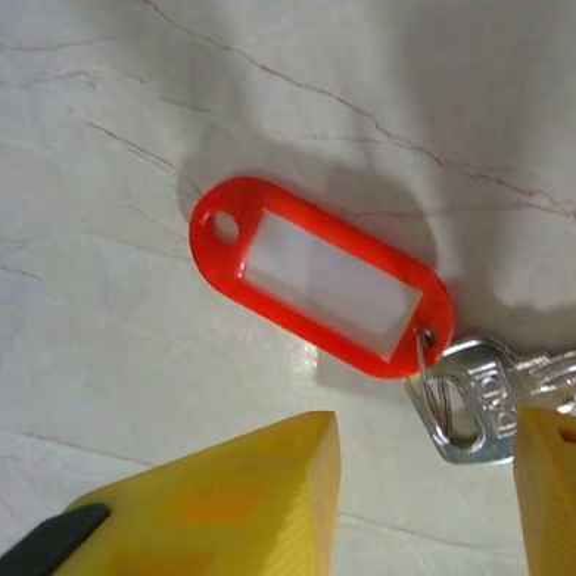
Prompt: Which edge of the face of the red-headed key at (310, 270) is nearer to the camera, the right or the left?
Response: right

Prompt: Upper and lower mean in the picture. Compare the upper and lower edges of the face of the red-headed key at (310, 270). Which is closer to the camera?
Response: upper

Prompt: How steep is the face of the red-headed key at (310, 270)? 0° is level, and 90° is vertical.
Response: 1 deg

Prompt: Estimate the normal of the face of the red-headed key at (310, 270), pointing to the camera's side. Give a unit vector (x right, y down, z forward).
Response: [-0.34, 0.37, -0.87]

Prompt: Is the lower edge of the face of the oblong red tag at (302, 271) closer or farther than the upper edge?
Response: farther

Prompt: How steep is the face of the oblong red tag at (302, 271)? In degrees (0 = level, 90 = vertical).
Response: 1 deg

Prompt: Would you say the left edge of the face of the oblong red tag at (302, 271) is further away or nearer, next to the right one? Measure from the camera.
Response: further away

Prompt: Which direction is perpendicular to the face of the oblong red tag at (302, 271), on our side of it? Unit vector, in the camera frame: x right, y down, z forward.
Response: [-0.33, 0.37, -0.87]

